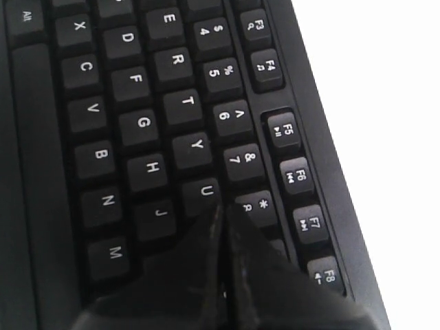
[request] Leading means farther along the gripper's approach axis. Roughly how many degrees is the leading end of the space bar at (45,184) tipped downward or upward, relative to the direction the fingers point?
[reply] Up by 58°.
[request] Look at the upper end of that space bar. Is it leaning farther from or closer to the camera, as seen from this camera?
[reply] Farther.
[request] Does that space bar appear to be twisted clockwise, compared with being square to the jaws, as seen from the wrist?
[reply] Nope.
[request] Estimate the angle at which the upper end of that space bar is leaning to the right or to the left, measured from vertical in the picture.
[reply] Left by 7°.
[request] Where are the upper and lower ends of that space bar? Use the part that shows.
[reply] (28,44) and (63,329)
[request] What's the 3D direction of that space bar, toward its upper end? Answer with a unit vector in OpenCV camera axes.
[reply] x=-0.22, y=-0.96, z=0.15
